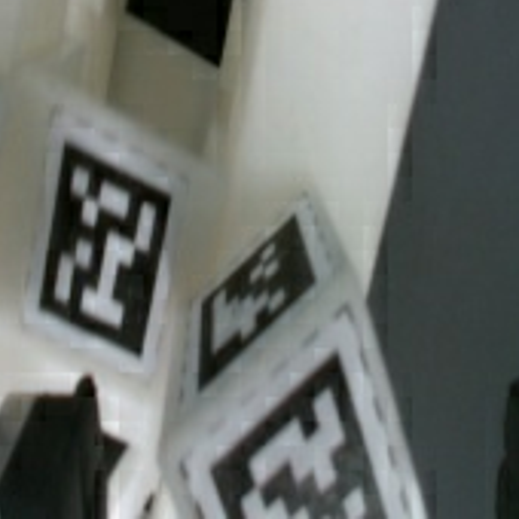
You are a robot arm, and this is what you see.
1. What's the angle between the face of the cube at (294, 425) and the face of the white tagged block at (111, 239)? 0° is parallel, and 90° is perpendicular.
3°
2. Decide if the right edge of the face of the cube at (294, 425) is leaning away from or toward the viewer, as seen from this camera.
away from the viewer
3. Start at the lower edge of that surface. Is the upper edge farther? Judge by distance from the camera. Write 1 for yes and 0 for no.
0
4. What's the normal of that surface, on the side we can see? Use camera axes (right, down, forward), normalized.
(0.08, 0.33, -0.94)
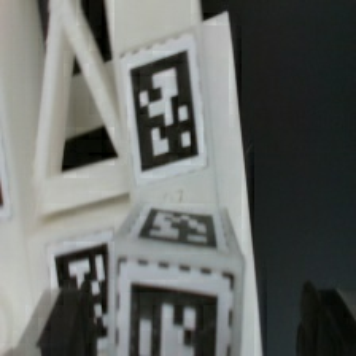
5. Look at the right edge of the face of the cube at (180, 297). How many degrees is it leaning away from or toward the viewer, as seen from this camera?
3° toward the viewer
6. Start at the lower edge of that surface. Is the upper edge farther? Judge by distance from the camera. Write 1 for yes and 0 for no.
0
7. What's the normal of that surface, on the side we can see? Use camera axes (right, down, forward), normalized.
(-0.06, 0.11, -0.99)
